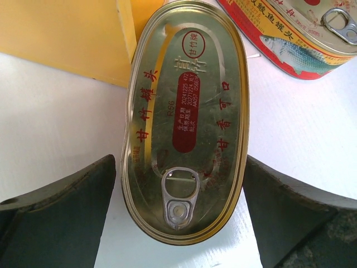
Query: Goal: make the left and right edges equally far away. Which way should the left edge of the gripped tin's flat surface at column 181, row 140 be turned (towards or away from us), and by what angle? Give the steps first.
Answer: Normal (right, down, forward): (0.11, -0.21, -0.97)
Result: Turn it away from us by 7 degrees.
